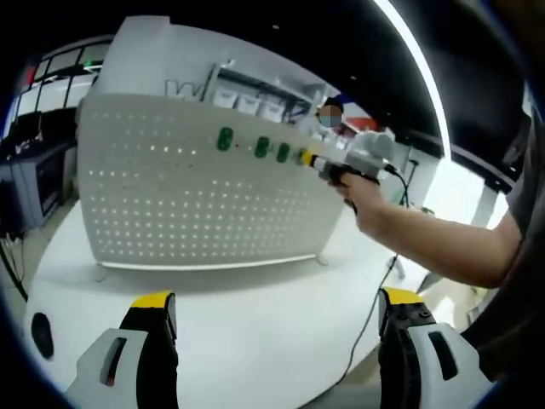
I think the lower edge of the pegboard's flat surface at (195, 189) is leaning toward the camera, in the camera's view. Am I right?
nope

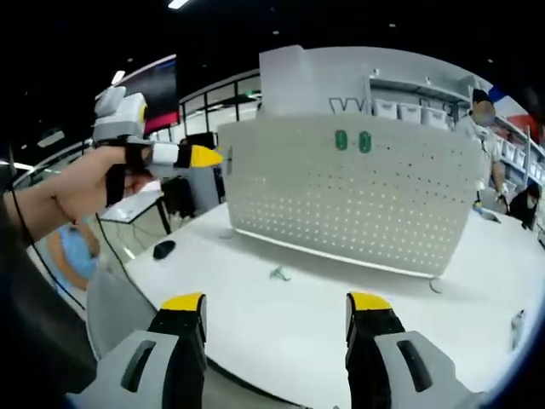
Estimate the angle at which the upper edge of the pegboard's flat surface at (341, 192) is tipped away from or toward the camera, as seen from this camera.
19° toward the camera

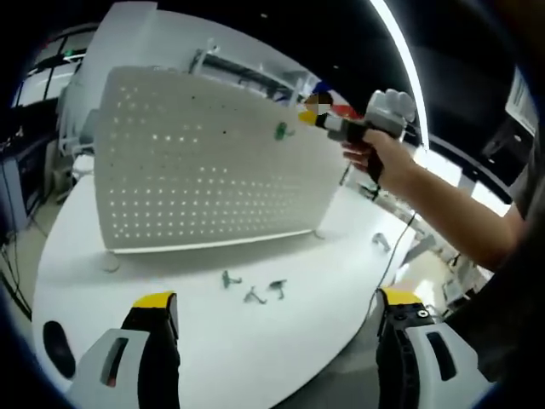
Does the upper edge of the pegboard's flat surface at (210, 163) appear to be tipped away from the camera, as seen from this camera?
nope

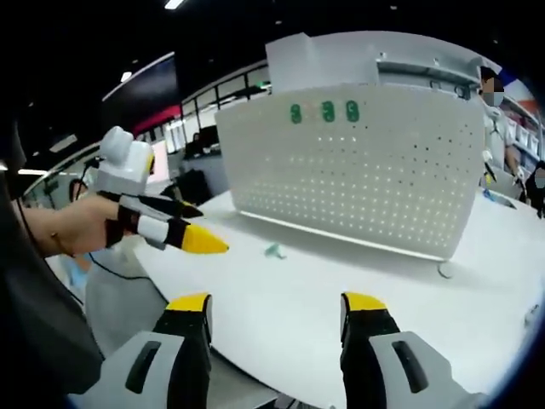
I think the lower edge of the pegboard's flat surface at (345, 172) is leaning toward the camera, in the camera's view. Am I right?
nope

